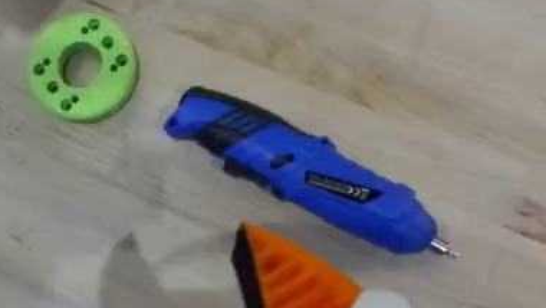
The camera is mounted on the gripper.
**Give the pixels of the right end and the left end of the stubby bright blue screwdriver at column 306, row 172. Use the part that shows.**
column 456, row 258 and column 179, row 99

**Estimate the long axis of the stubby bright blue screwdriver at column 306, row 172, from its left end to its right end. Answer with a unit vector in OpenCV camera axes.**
(0.85, 0.52, 0.03)

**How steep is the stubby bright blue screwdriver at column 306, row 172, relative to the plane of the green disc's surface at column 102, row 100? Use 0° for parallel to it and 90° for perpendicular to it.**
1 degree

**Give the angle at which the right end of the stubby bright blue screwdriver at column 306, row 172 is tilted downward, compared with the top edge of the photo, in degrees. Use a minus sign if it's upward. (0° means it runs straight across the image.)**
30

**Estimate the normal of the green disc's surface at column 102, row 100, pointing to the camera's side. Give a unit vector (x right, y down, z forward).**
(0.14, -0.14, -0.98)

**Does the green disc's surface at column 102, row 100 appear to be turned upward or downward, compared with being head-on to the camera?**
upward

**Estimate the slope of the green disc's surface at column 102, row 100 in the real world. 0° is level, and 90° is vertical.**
0 degrees

